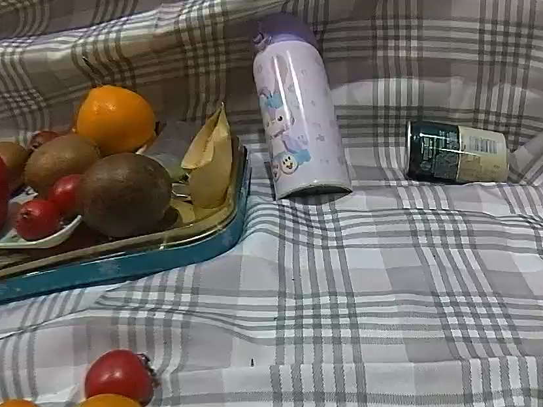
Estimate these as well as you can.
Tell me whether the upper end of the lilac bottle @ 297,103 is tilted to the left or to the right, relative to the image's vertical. left
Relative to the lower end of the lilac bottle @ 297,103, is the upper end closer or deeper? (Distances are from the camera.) deeper
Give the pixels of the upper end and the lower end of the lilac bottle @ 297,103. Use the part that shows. 274,13 and 316,195
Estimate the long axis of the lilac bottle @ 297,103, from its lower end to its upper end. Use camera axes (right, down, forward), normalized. (-0.15, -0.93, 0.34)
